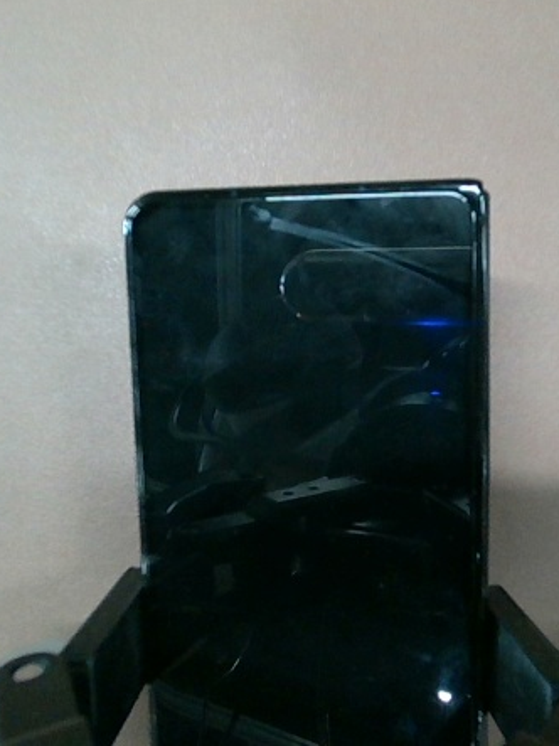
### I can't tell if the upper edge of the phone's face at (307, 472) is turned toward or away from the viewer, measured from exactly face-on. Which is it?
toward

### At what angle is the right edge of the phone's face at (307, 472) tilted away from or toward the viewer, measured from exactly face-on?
toward by 10 deg

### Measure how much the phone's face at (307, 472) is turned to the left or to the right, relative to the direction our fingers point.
left by 5 deg

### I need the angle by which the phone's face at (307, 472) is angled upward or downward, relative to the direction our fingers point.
0 deg

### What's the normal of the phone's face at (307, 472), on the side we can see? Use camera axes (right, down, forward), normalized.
(-0.21, 0.12, -0.97)

